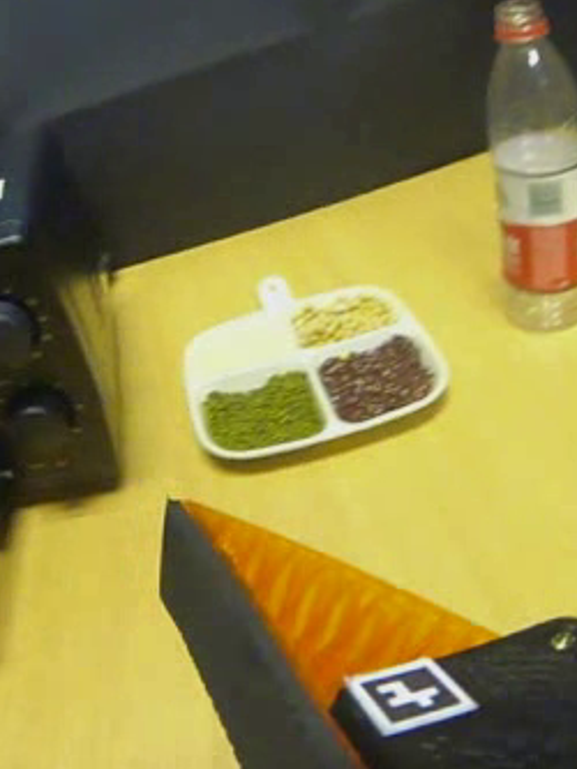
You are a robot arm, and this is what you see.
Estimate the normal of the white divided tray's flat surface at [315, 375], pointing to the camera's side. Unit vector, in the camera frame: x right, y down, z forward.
(-0.16, -0.75, -0.65)
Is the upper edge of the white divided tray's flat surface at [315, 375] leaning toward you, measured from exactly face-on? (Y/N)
N
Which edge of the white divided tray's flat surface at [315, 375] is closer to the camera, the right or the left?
The right edge
